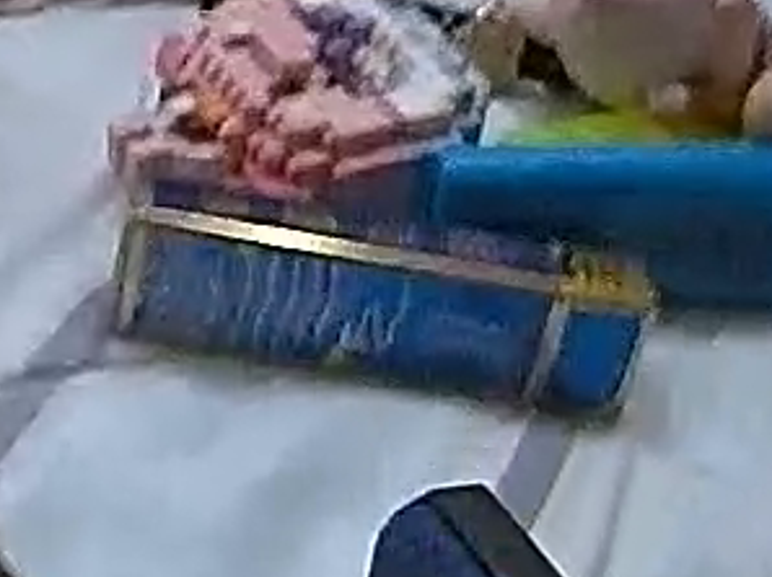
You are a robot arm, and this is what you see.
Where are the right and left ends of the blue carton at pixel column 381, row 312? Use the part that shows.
column 646, row 359 and column 115, row 262

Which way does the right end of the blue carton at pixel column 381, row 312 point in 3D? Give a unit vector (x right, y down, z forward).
[0.98, 0.19, 0.11]

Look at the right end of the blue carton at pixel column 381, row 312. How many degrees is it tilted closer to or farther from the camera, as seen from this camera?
7 degrees farther

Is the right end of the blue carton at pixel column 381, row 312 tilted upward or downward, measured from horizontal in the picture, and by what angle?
10 degrees down

